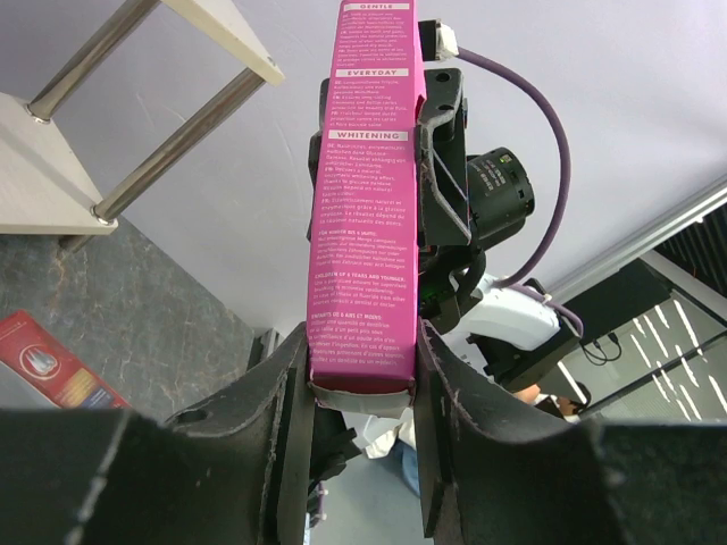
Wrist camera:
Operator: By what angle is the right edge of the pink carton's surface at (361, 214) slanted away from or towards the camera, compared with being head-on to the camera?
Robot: 3° towards the camera.
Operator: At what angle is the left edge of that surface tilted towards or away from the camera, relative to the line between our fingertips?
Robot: 1° away from the camera.
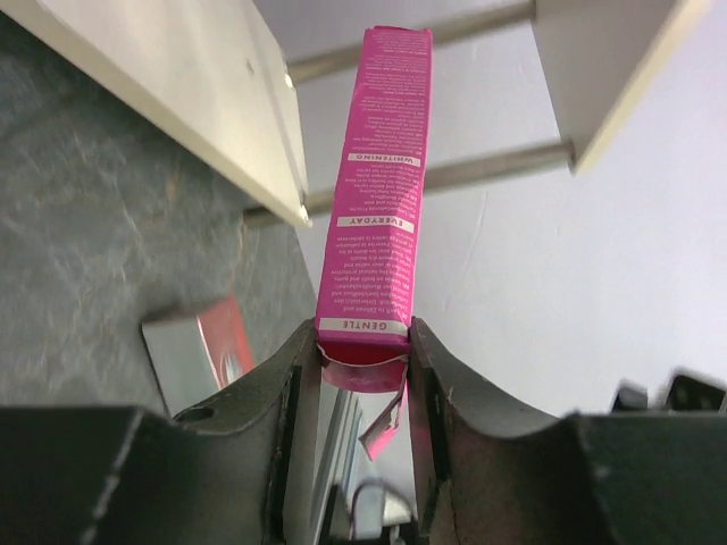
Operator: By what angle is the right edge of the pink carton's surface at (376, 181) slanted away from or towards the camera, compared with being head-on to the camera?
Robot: 4° towards the camera.
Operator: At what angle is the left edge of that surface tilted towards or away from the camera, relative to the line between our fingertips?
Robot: 4° away from the camera.
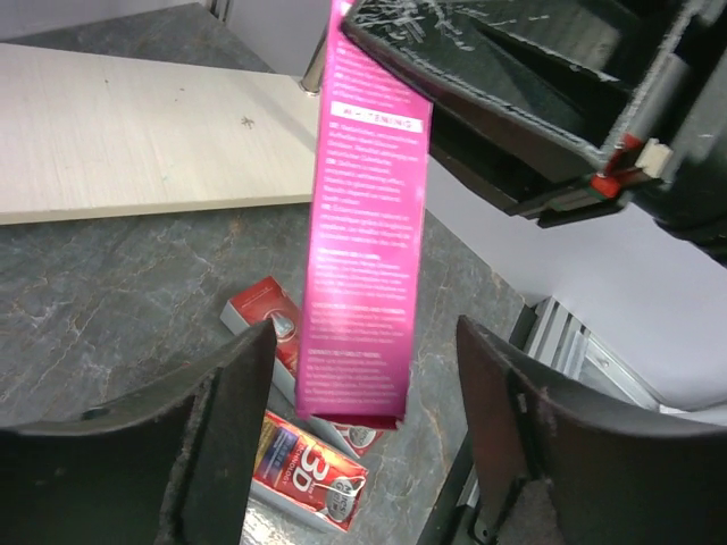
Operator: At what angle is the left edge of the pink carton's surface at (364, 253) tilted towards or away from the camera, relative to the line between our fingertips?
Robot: 15° towards the camera.
